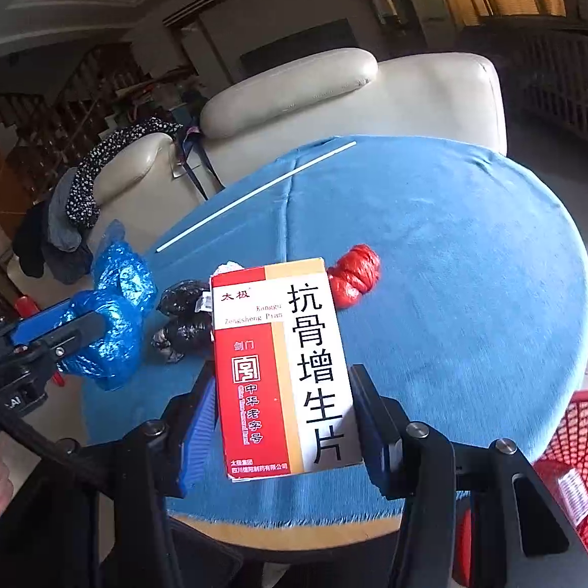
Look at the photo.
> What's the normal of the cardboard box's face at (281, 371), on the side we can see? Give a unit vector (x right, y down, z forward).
[-0.03, -0.44, -0.90]
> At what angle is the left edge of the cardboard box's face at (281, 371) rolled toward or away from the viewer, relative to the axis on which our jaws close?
4° away.
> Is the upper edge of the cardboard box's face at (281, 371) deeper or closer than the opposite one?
Deeper.
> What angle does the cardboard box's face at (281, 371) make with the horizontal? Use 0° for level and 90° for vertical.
28°.
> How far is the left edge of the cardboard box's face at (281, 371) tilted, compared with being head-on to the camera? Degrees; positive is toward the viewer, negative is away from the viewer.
-4
